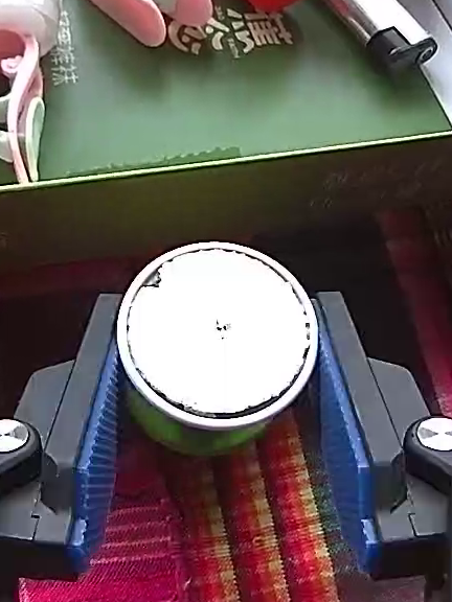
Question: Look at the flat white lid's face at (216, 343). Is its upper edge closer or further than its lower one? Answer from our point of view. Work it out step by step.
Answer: Normal (right, down, forward): [0.12, -0.39, -0.92]
Result: Further.

